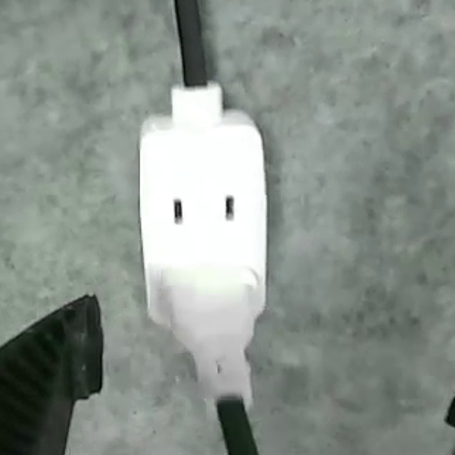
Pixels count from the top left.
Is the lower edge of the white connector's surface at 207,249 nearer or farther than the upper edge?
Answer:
Farther.
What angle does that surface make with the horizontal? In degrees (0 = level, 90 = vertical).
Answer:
3°.
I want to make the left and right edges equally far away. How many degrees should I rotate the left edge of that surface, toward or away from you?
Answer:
Turn it 6° away from me.
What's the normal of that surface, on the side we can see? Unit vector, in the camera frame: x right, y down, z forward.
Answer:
[0.13, 0.36, -0.92]
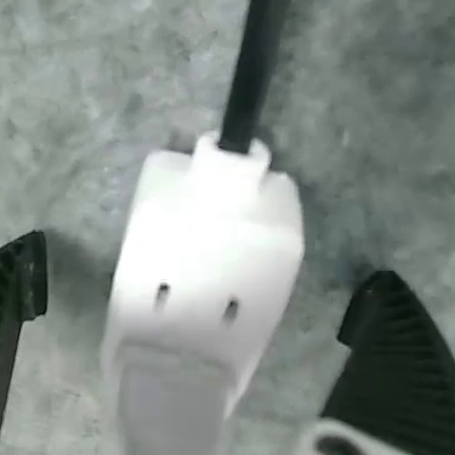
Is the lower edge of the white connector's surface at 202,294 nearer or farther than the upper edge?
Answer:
Farther.
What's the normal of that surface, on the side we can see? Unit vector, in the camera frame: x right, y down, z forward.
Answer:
[0.01, 0.52, -0.85]
